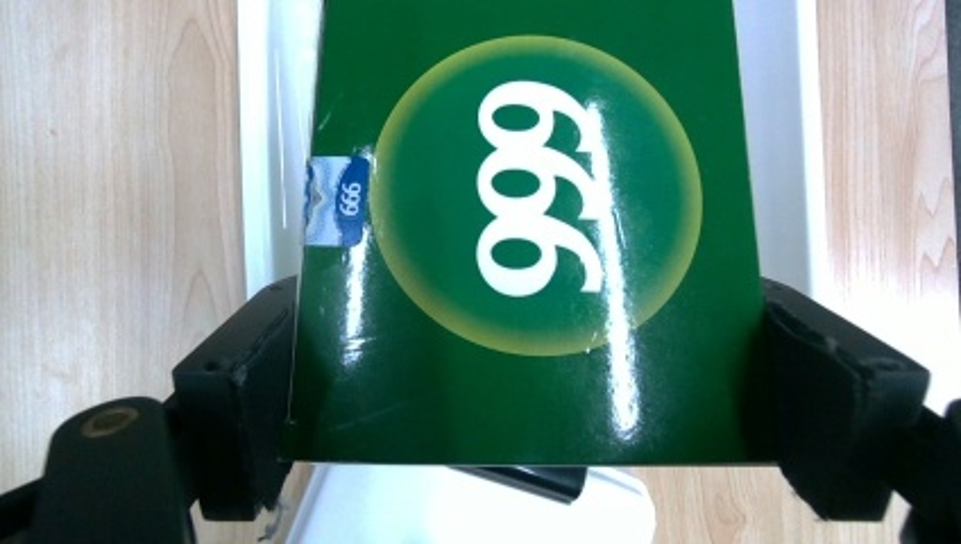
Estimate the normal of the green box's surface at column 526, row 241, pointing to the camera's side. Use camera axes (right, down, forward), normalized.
x=0.01, y=-0.13, z=-0.99

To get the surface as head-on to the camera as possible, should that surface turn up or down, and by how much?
turn it down by 11°

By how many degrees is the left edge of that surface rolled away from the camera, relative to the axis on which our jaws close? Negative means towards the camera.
0

